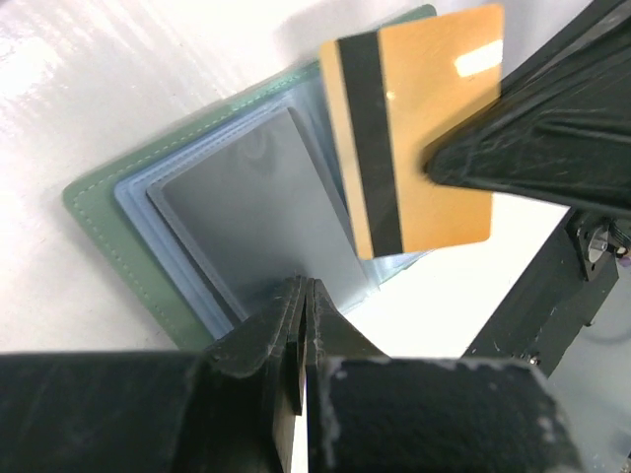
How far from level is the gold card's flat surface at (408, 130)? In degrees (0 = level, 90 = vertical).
37°
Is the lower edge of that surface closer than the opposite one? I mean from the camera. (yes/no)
no
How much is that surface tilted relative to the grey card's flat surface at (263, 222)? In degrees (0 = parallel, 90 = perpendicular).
37°
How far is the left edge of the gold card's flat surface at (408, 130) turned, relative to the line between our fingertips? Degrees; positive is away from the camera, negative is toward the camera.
1
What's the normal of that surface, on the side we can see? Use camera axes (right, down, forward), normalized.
[-0.05, 0.53, -0.85]
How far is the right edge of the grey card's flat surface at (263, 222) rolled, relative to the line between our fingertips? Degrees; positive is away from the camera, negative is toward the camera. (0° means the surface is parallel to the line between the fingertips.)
32
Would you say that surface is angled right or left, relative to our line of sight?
right
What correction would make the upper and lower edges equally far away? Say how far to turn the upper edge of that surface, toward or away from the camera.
turn it away from the camera by 13°
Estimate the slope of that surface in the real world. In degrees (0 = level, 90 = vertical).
1°
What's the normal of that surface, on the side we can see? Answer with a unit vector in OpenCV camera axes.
[0.51, 0.23, -0.83]
